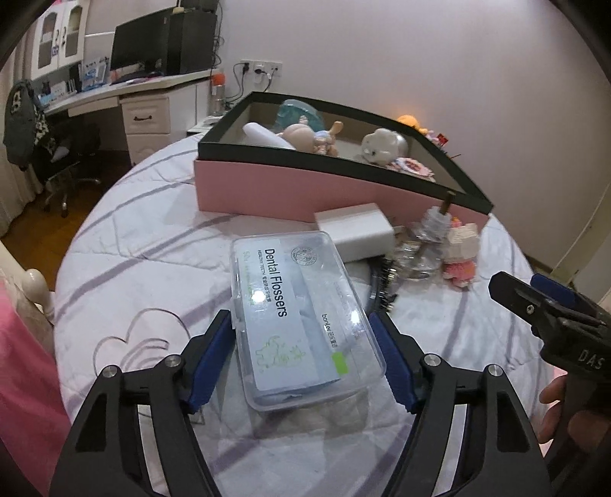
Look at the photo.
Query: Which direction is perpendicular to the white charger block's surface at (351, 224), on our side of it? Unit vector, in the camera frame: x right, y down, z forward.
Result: (-0.11, -0.68, -0.73)
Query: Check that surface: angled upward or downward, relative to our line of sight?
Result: Up.
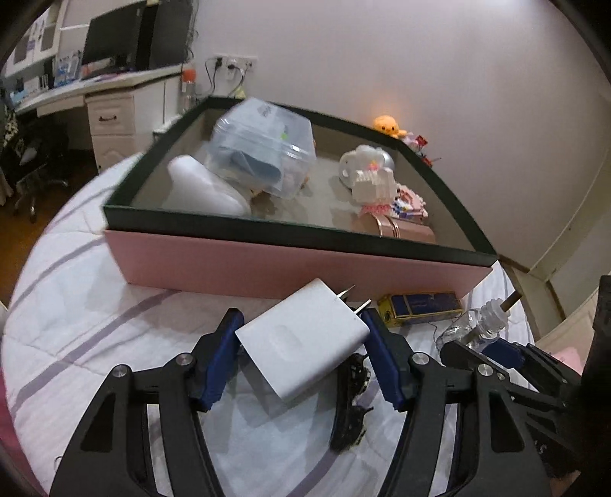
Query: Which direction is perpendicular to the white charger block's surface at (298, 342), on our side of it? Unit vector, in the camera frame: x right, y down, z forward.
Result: (0.14, -0.76, -0.63)
